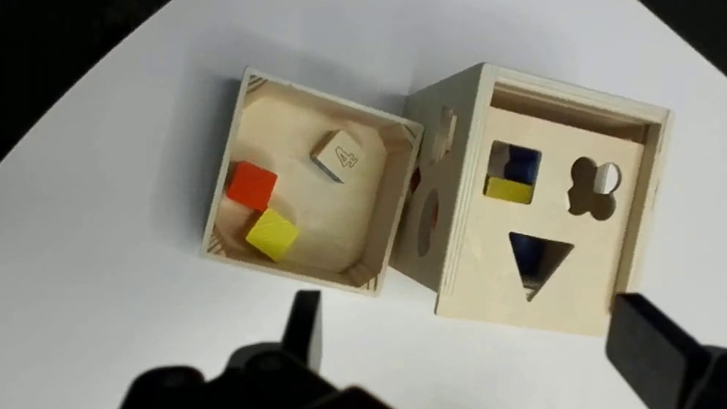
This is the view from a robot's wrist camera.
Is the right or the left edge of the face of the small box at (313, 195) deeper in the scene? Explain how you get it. Normal (right, down, forward): x=0.26, y=0.07, z=-0.96
Result: Right
